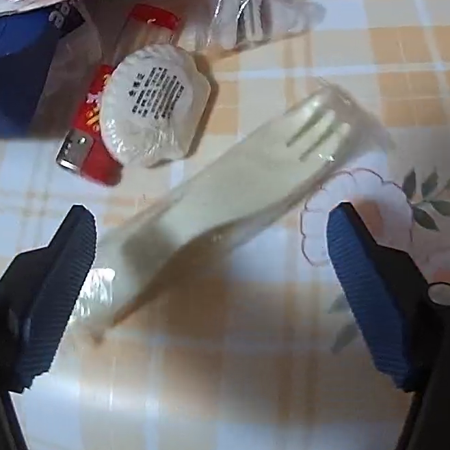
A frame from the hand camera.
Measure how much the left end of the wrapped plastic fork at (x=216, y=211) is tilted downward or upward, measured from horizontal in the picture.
Down by 36°.
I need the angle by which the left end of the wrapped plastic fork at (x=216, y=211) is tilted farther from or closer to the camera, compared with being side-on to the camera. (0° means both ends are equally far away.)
Farther by 3°.
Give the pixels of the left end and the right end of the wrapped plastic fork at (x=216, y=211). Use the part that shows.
(x=65, y=314) and (x=361, y=98)
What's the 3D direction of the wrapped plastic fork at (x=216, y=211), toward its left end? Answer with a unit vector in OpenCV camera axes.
x=-0.80, y=0.59, z=0.05
